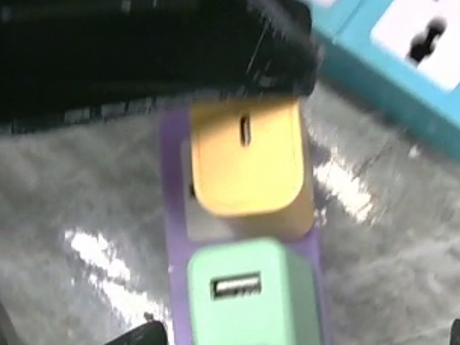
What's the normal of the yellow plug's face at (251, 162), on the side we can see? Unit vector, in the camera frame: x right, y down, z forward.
[-0.28, -0.16, -0.95]
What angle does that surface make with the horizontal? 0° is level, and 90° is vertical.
7 degrees
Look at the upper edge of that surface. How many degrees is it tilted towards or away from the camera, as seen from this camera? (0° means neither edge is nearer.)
away by 11 degrees
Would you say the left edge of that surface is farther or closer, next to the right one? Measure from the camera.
farther
